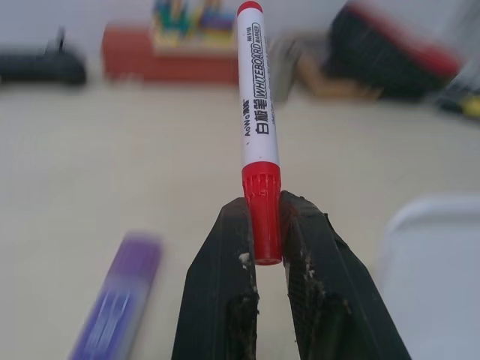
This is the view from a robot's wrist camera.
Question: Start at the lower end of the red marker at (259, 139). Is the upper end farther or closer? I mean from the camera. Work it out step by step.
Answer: Ends: upper (249, 1); lower (268, 264)
Axis, lower to upper (right, down, forward): x=-0.03, y=-0.87, z=0.49
Result: farther

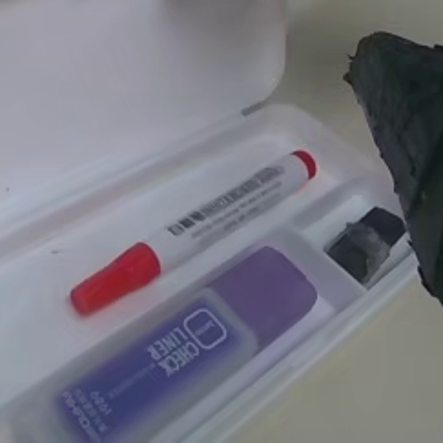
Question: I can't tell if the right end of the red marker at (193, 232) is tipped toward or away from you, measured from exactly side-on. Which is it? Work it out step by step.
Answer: Ends: right (312, 158); left (73, 305)
Axis, left to right (right, down, forward): x=0.63, y=-0.40, z=0.67
Result: away from me

